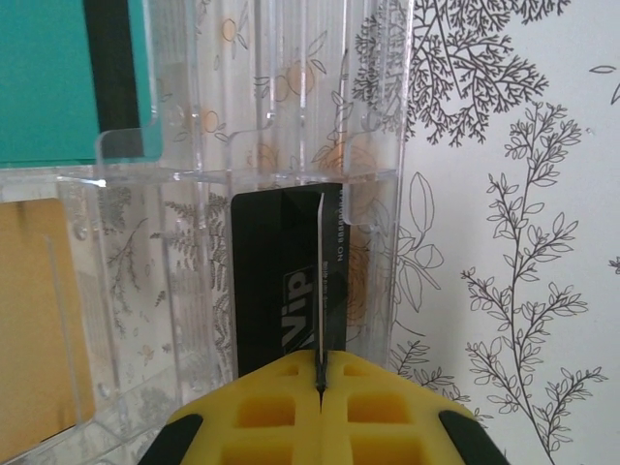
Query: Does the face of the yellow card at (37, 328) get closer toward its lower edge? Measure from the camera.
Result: No
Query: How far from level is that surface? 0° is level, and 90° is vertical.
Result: 80°
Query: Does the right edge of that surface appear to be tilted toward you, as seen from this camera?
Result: No
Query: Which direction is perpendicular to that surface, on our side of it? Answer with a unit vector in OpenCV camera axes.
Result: (0.74, 0.19, -0.65)
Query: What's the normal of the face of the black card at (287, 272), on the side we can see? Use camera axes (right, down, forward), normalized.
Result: (0.70, 0.19, -0.69)
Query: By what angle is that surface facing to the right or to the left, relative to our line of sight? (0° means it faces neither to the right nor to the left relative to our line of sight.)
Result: Right by 43°
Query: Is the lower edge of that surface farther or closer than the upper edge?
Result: Farther
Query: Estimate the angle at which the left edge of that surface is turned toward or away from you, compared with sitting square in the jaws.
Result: Toward by 45°
